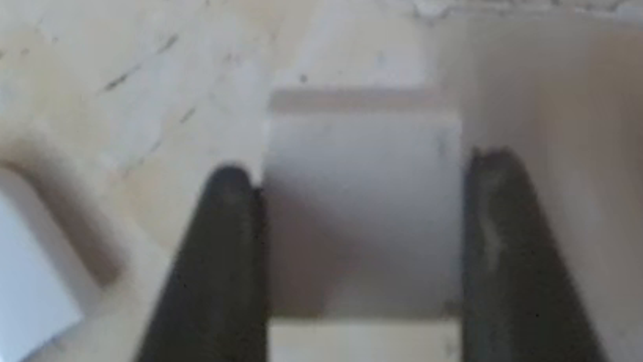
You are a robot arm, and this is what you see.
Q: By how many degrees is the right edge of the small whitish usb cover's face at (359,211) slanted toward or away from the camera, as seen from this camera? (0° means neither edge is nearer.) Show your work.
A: Normal (right, down, forward): (0.01, 0.25, -0.97)
Result: 3° away
